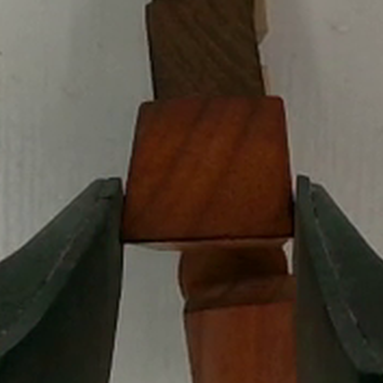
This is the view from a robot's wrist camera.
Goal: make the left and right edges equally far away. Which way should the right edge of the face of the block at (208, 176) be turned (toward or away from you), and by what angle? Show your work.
Normal (right, down, forward): (-0.03, -0.73, -0.68)
Result: Turn it away from me by 1 degree
